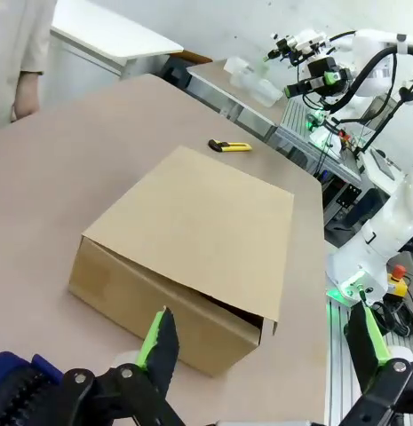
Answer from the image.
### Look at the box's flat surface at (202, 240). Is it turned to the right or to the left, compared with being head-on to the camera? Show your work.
Normal (right, down, forward): (0.31, -0.78, -0.55)
Result: to the right

